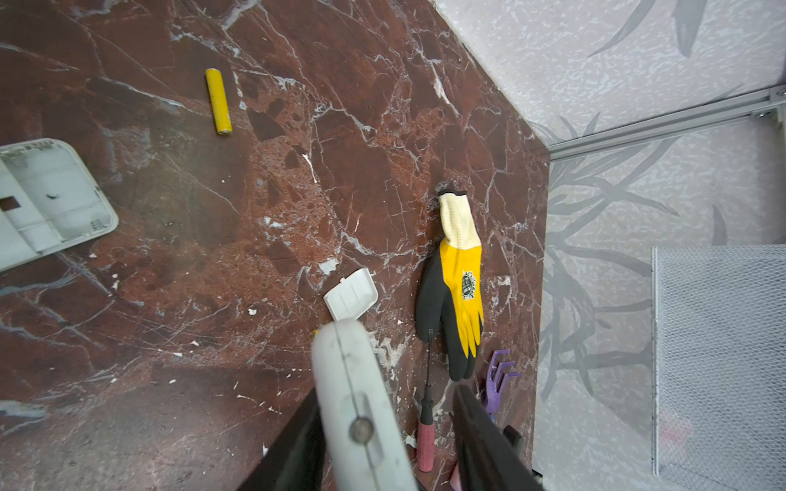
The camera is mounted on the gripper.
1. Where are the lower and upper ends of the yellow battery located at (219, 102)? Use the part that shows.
(225, 134) and (212, 68)
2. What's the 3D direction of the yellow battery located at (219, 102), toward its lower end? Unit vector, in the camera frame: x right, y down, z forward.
x=0.16, y=0.98, z=0.10
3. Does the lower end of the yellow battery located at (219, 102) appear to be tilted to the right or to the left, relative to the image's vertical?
Right.
